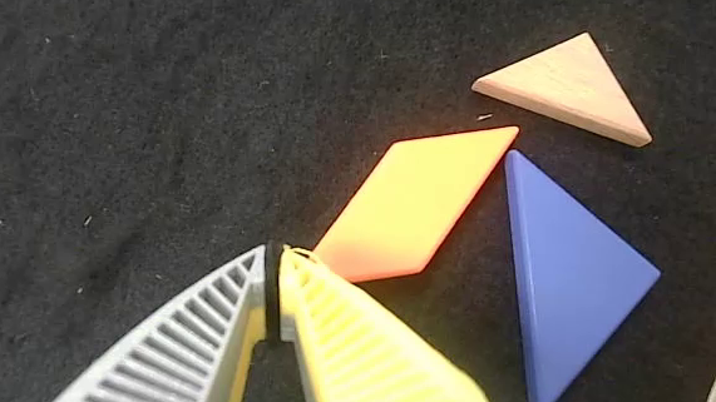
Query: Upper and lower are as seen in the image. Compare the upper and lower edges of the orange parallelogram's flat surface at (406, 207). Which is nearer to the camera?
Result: The lower edge
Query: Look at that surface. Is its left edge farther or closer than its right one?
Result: Closer
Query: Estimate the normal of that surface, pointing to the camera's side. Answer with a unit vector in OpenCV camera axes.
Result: x=0.07, y=-0.19, z=-0.98
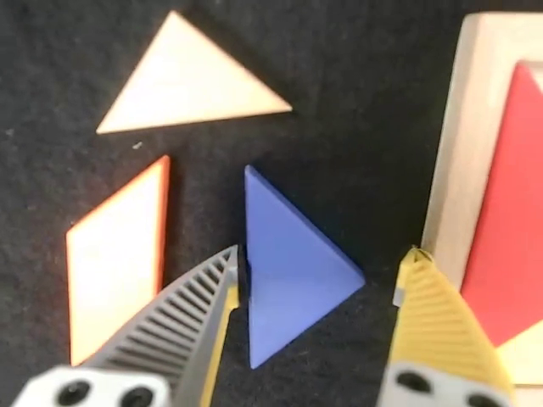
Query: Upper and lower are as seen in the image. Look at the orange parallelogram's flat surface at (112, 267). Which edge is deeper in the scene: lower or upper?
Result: The lower edge
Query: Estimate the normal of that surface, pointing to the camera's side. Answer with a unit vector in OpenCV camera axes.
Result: x=0.02, y=0.38, z=-0.93
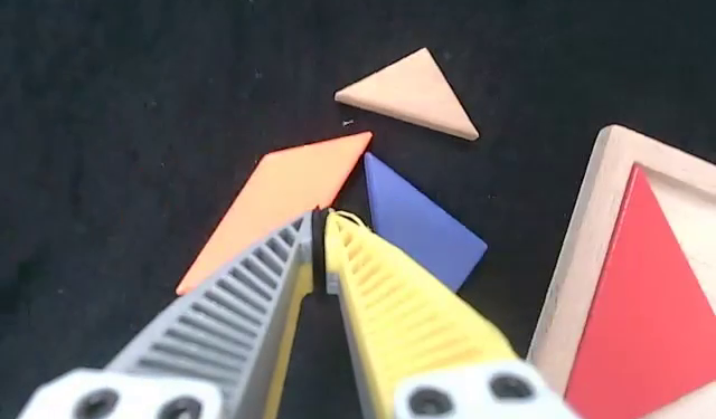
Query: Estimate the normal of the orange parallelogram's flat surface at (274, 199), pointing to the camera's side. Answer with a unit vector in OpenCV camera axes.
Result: x=0.11, y=-0.08, z=-0.99
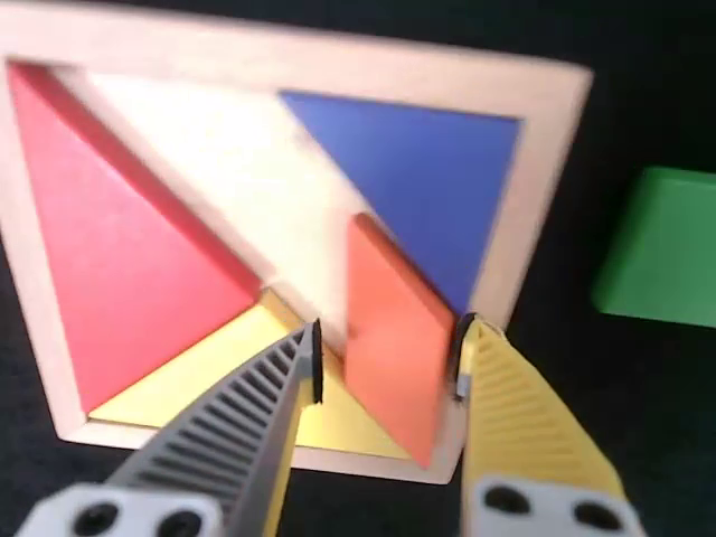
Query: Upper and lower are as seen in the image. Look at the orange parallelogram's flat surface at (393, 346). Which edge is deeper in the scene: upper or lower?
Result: The lower edge
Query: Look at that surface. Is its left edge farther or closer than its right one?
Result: Farther
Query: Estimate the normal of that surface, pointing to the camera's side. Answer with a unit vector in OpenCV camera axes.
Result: x=-0.31, y=0.50, z=-0.81
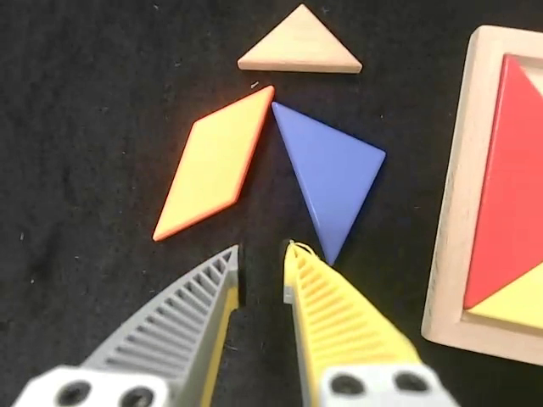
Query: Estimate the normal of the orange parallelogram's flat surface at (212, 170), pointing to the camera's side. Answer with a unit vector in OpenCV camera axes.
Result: x=-0.04, y=-0.07, z=-1.00
